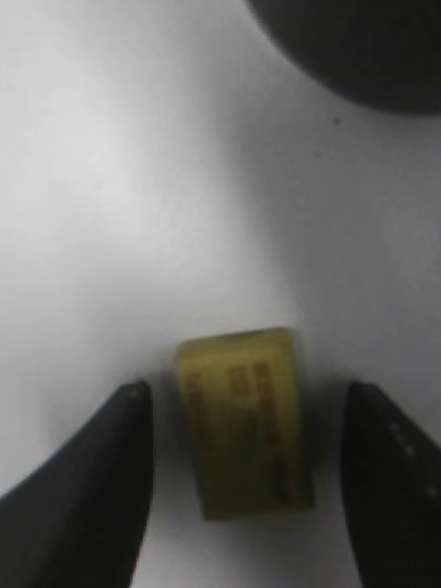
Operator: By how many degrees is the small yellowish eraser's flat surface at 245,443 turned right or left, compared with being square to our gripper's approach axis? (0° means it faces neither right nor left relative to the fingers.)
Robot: 2 deg left
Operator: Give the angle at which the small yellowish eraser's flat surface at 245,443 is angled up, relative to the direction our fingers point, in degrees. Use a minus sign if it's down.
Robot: 11
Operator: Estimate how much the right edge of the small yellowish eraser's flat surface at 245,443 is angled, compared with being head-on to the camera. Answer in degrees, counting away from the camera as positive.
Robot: -2
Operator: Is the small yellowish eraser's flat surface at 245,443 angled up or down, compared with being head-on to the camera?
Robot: Down
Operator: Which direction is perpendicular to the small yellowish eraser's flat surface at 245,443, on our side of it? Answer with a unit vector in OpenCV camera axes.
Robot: x=-0.07, y=0.23, z=-0.97
